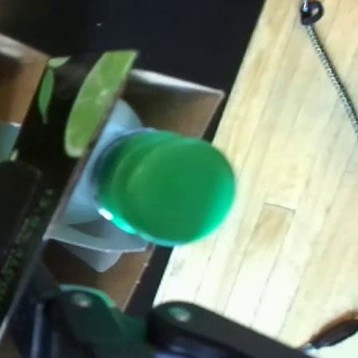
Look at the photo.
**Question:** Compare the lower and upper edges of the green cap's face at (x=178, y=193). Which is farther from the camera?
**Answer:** The lower edge.

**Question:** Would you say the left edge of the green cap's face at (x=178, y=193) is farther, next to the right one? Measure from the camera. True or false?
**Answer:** False.

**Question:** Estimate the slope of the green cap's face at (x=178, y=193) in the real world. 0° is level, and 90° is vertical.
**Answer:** 4°.

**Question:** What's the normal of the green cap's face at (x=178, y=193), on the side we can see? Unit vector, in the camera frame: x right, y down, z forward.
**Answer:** [0.46, 0.23, -0.86]

